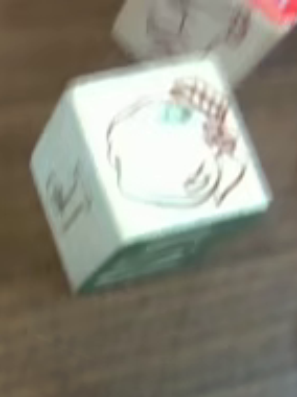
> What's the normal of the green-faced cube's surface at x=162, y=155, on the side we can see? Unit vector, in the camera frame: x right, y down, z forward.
[0.37, -0.40, -0.84]
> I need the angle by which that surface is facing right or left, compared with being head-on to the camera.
25 degrees right
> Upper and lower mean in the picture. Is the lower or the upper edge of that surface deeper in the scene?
upper
